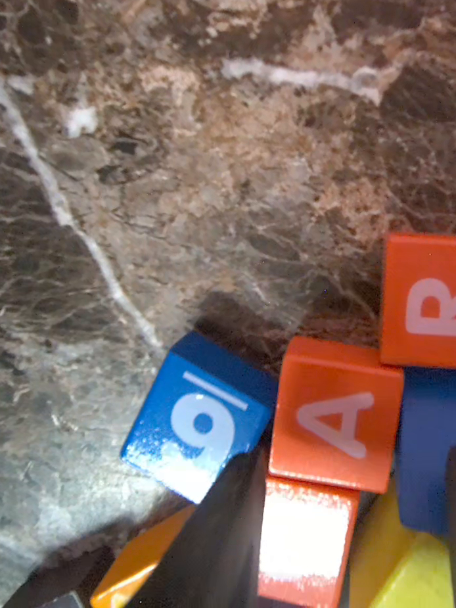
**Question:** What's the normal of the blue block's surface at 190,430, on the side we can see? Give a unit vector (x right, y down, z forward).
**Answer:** [-0.28, 0.24, -0.93]

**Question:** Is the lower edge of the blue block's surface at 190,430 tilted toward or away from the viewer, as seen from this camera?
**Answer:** Away.

